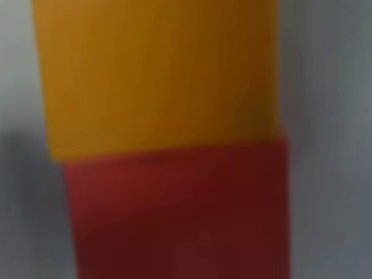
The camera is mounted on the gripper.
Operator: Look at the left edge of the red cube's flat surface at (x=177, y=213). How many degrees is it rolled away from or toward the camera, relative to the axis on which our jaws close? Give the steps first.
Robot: Normal (right, down, forward): (0.08, 0.44, -0.89)
Line between the fingertips: (1.00, 0.00, 0.07)
Result: toward by 1 degree
